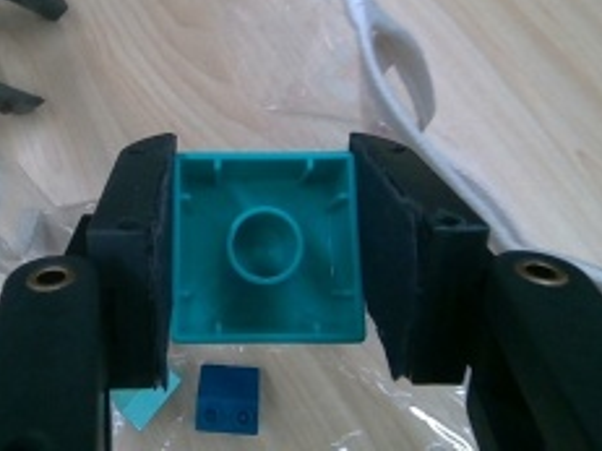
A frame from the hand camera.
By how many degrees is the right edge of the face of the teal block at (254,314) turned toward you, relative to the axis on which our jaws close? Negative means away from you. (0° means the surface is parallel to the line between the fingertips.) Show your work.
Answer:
Normal (right, down, forward): x=0.16, y=-0.14, z=-0.98
Line between the fingertips: x=0.99, y=-0.01, z=0.15
Result: 0
